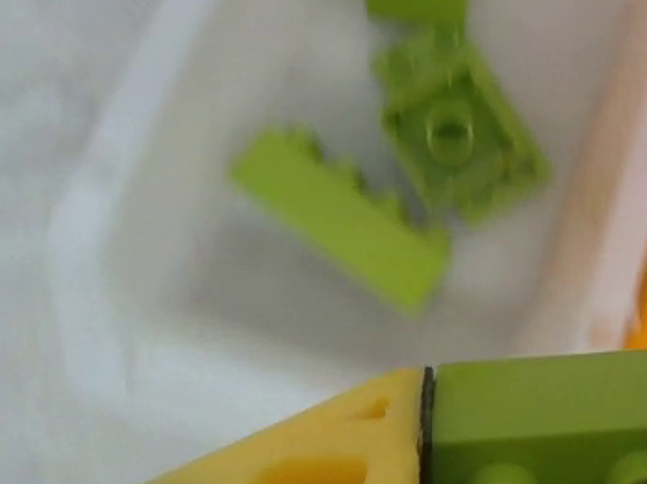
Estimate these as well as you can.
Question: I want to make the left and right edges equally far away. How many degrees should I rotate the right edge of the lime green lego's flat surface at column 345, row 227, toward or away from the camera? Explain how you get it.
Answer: Normal (right, down, forward): [-0.14, -0.03, -0.99]
Result: turn it away from the camera by 7°

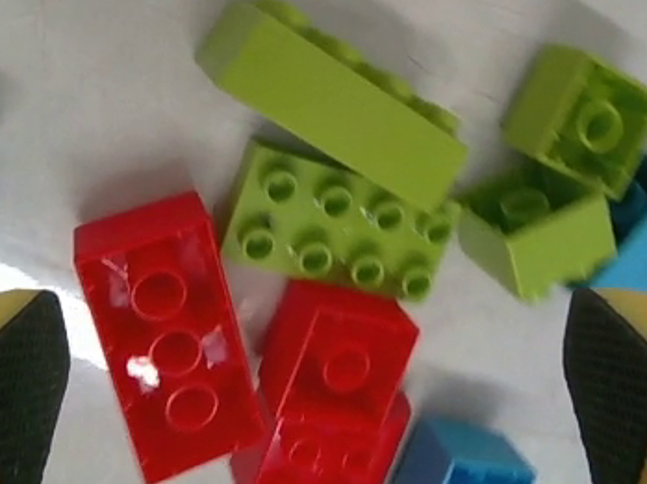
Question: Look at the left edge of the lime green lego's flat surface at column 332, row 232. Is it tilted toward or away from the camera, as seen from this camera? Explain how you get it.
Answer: Normal (right, down, forward): [0.30, 0.39, -0.87]
Result: toward the camera

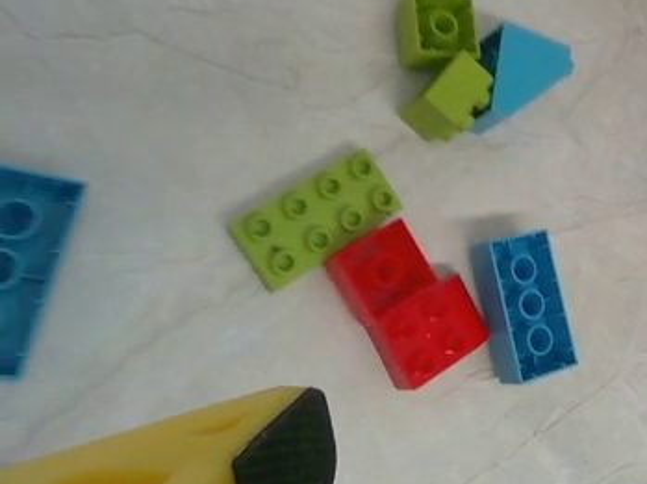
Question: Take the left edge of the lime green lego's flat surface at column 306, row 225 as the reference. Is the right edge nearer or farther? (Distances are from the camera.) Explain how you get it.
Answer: Normal (right, down, forward): [0.26, -0.13, -0.96]
Result: farther

